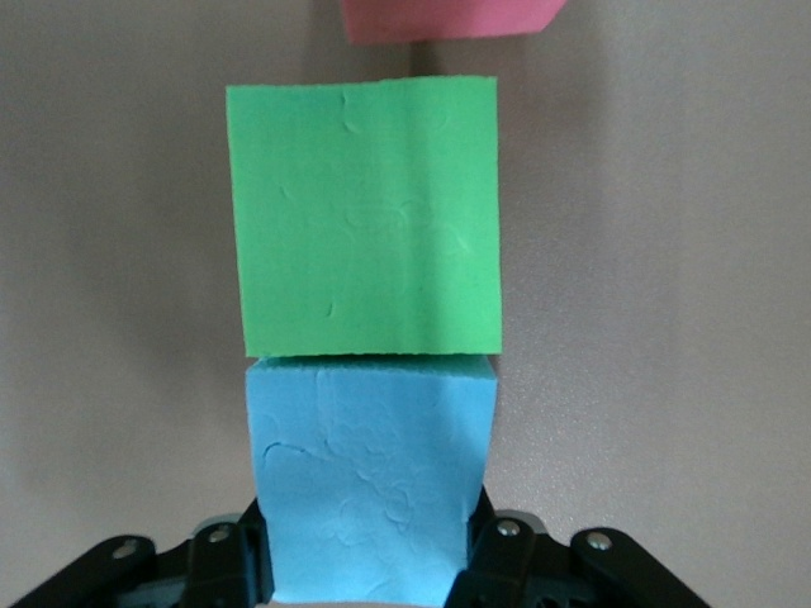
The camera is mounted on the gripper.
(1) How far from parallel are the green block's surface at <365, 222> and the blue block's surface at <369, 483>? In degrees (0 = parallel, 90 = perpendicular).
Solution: 2°
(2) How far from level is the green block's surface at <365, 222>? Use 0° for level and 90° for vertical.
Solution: 1°
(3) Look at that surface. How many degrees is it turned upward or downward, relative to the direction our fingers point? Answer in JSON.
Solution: {"direction": "down", "degrees": 1}
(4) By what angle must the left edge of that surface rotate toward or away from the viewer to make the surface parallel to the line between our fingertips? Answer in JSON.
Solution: {"turn": "toward", "degrees": 1}
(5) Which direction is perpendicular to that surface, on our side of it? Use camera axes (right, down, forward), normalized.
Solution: x=-0.01, y=0.13, z=-0.99
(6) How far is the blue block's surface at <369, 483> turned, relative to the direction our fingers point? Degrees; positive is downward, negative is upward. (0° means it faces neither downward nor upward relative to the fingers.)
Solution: 3
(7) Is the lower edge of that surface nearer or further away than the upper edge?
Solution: further away
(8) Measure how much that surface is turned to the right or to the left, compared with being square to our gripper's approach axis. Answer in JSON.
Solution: {"direction": "left", "degrees": 1}
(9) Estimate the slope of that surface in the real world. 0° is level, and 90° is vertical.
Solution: 2°
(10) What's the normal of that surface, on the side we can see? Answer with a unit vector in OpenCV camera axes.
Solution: x=-0.02, y=0.16, z=-0.99
